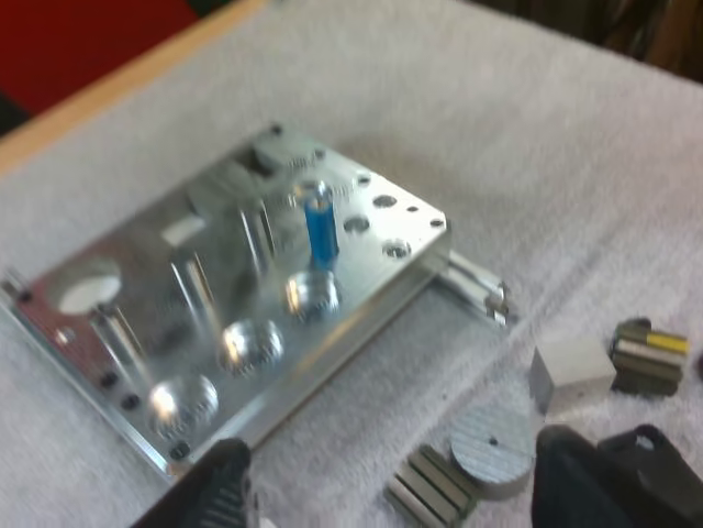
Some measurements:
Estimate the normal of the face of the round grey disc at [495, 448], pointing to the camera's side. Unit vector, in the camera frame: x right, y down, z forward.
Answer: [-0.04, -0.65, -0.76]
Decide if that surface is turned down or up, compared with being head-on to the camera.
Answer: Up.
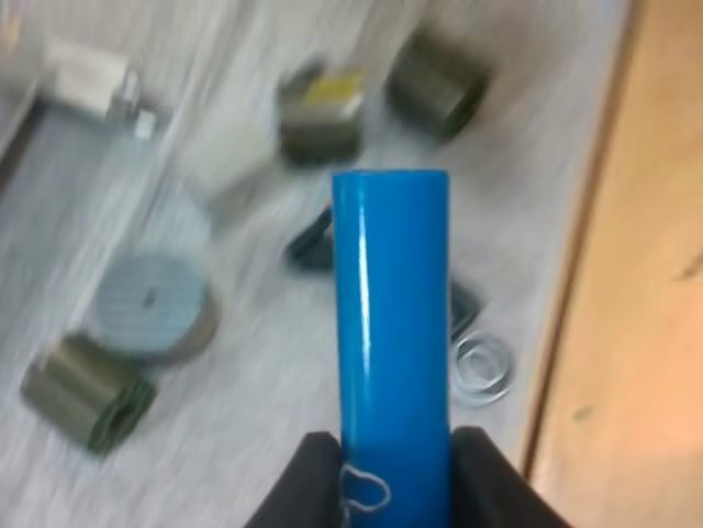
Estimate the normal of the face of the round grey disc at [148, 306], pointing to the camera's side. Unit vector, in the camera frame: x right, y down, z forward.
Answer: [-0.05, -0.35, -0.93]
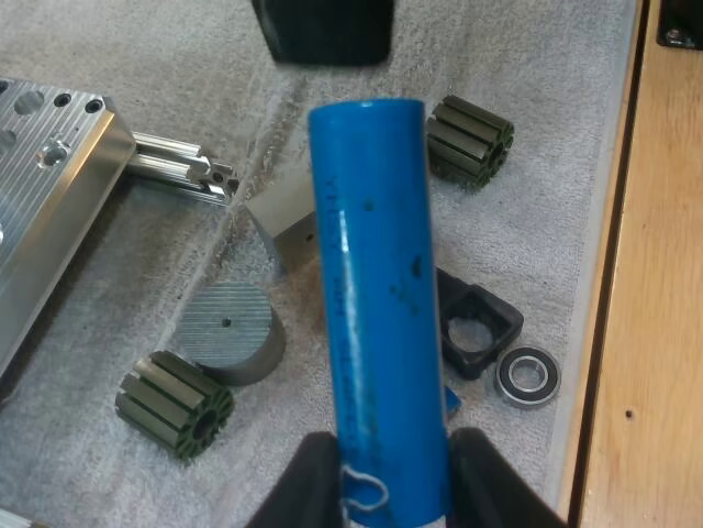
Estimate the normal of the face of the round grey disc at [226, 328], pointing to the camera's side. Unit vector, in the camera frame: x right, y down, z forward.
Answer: [-0.12, -0.52, -0.84]
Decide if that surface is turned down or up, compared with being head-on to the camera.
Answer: Up.
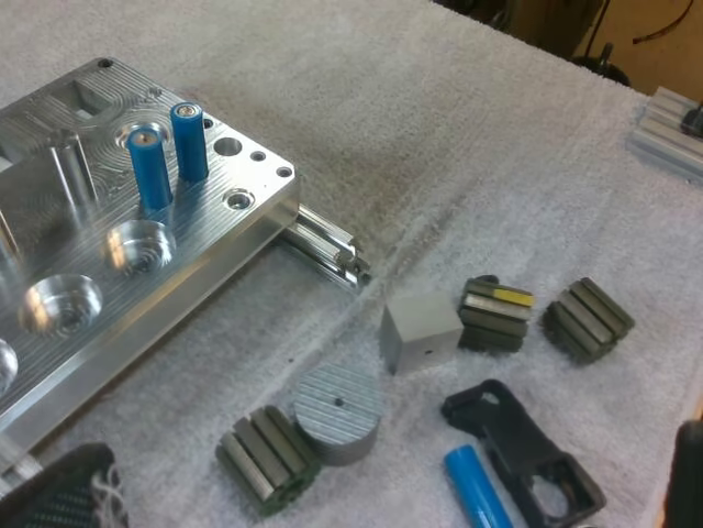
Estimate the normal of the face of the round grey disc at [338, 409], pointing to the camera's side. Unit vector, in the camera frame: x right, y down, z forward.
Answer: [0.10, -0.64, -0.76]
